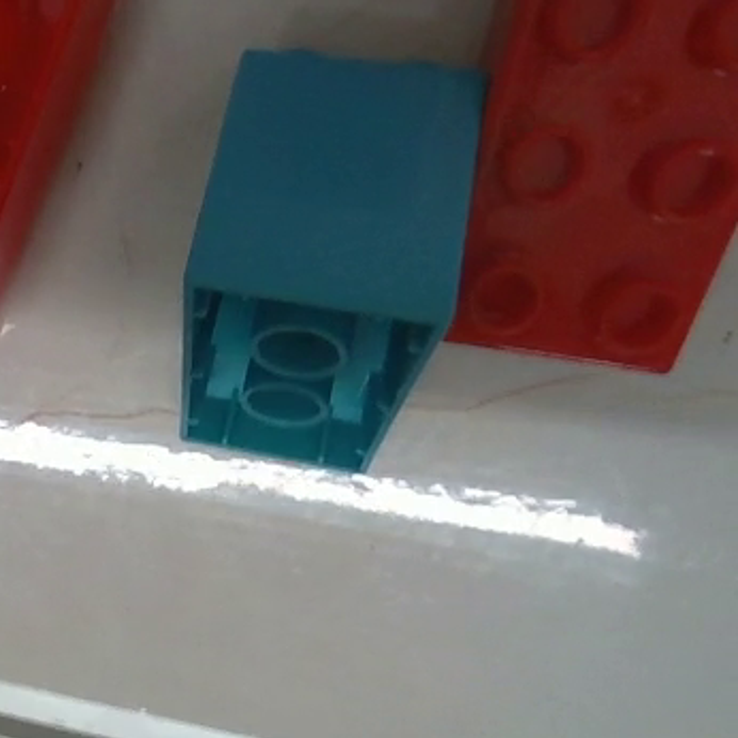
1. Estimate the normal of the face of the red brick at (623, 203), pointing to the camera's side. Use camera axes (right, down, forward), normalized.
(0.06, 0.27, -0.96)
